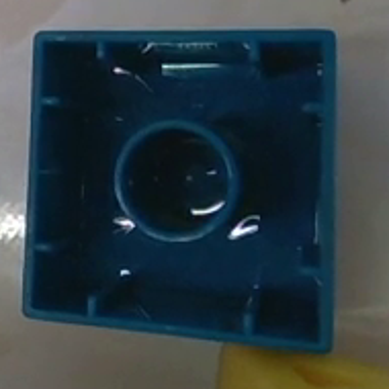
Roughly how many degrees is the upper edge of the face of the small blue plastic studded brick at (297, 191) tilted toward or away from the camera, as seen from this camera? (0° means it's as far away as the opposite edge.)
3° toward the camera.
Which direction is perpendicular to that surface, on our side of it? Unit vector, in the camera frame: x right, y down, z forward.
(-0.20, 0.05, -0.98)
